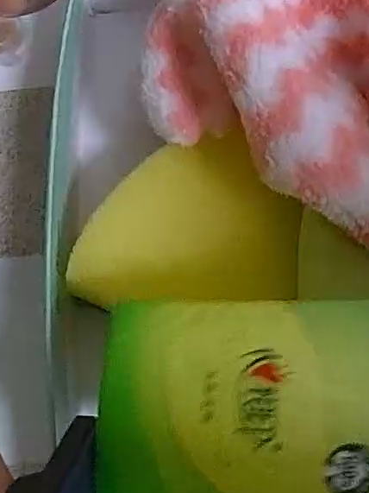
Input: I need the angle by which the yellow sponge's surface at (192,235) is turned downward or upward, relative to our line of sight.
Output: up by 14 deg
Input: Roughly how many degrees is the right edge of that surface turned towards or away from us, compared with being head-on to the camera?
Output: away by 1 deg
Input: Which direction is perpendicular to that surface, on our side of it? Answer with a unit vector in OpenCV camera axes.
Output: (0.00, -0.23, -0.97)
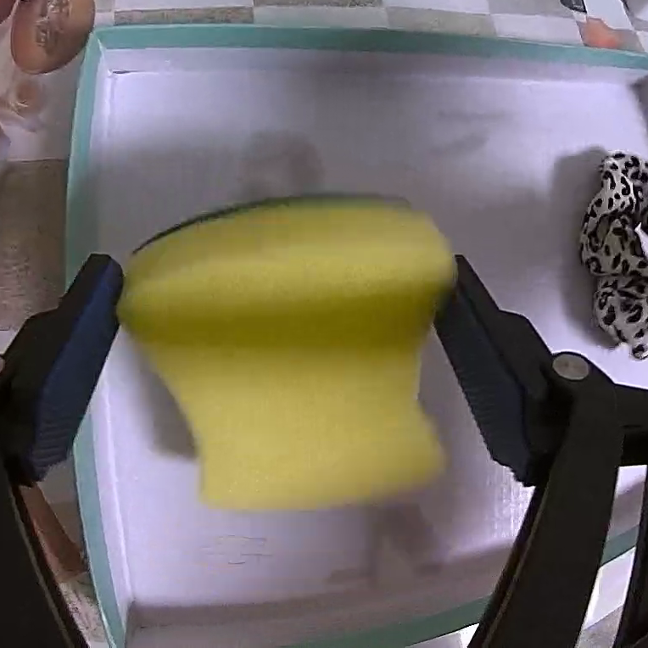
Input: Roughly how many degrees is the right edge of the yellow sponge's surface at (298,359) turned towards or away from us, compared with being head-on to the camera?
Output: away by 5 deg
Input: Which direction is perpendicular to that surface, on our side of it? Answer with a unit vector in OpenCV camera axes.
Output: (0.11, 0.51, -0.85)
